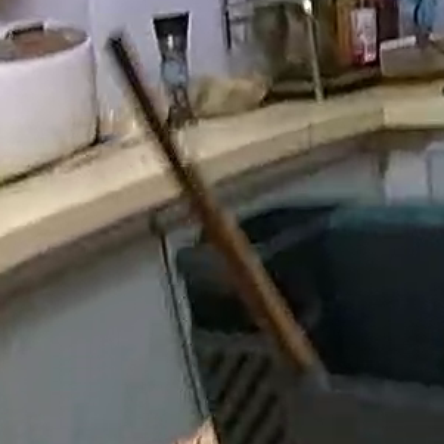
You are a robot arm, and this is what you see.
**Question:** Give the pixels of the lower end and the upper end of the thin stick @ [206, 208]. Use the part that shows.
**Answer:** [315, 374] and [109, 38]

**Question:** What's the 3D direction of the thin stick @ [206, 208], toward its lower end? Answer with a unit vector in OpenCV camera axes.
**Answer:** [0.52, 0.78, 0.34]

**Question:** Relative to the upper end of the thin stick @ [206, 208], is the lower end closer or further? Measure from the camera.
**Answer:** Further

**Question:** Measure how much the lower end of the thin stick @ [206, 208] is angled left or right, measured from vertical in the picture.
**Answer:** 32 deg right

